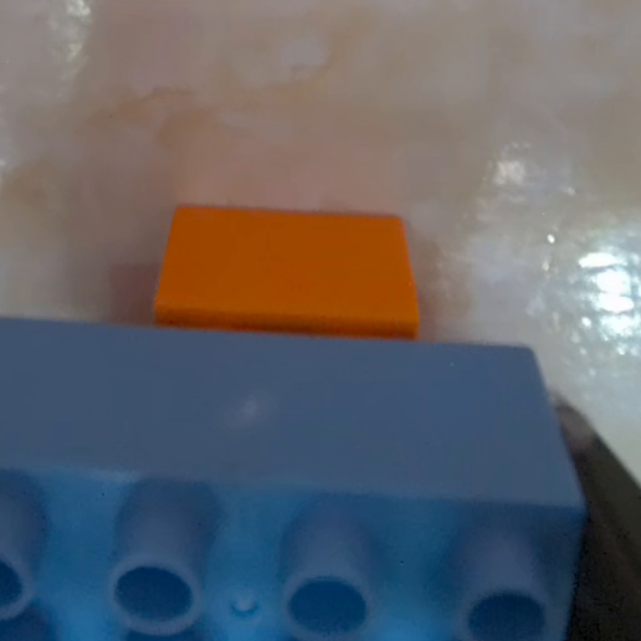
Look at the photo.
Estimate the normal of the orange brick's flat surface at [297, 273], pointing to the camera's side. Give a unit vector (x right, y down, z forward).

x=0.10, y=-0.68, z=-0.73

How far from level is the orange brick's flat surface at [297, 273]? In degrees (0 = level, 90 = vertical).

83°

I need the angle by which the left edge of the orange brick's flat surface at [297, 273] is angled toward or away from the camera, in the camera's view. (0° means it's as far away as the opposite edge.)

6° toward the camera

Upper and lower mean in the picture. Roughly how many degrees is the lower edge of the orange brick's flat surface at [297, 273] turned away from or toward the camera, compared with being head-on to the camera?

46° toward the camera

